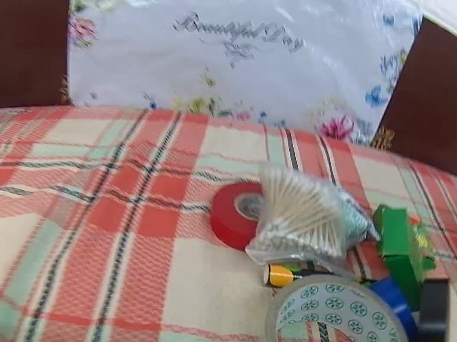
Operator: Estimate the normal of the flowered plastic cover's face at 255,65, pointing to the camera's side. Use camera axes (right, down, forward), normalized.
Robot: (-0.01, 0.51, -0.86)
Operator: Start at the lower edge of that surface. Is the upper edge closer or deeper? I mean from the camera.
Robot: closer
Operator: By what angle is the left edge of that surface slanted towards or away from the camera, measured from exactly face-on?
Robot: 3° towards
